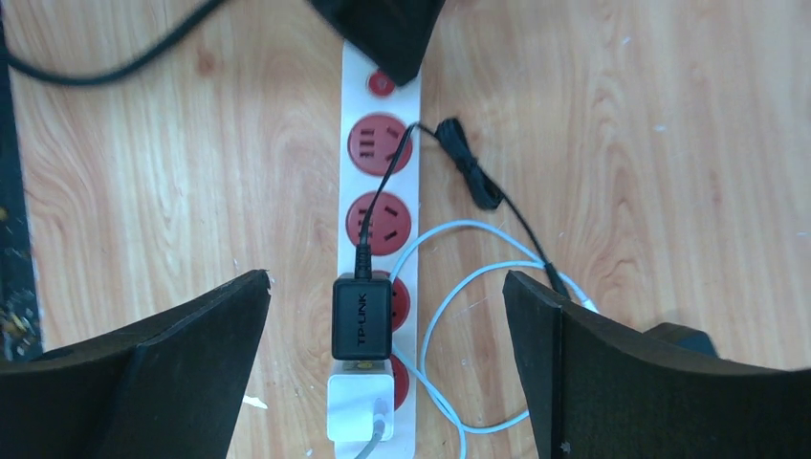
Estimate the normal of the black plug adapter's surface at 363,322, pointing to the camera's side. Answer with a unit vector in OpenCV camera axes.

x=0.05, y=-0.06, z=-1.00

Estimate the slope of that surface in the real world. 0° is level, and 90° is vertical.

3 degrees

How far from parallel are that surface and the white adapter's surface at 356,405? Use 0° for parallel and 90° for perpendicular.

3 degrees

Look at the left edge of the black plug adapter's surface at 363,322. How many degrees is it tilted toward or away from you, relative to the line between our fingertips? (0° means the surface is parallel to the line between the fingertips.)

toward me by 2 degrees

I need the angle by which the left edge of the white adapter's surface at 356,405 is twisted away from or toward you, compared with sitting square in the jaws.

toward me by 5 degrees

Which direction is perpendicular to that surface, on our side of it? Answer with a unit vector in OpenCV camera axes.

x=0.10, y=-0.03, z=-0.99

